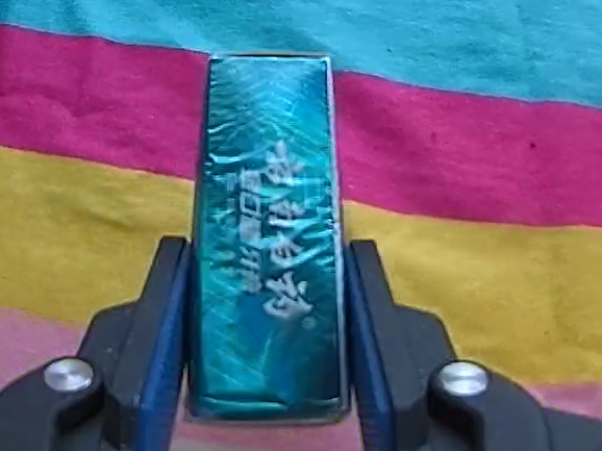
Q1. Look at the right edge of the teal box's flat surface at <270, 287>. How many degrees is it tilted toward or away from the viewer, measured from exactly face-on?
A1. 0 degrees.

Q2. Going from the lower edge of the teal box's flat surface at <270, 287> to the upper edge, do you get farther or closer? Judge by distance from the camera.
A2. Farther.

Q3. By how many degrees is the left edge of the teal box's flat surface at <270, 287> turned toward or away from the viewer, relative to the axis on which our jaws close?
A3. 0 degrees.

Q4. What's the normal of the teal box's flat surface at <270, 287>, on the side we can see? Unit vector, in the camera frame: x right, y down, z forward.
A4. x=0.04, y=-0.28, z=-0.96

